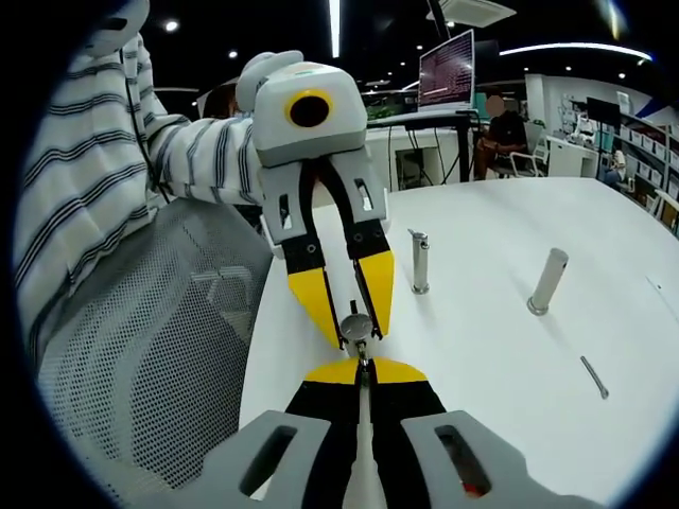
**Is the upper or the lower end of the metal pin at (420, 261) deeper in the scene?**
the lower end

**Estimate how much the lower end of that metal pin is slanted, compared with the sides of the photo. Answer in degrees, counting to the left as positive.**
0

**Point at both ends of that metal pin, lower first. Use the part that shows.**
(419, 294) and (420, 229)

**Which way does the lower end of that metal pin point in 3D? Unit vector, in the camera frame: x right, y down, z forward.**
x=0.21, y=0.81, z=0.54

